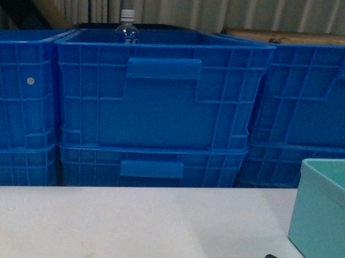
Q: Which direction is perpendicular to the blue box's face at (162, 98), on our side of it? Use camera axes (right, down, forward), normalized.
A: [0.17, 0.36, -0.92]
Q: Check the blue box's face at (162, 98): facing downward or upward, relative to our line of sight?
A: down
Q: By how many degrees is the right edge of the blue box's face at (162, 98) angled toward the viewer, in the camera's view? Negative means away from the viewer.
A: -9
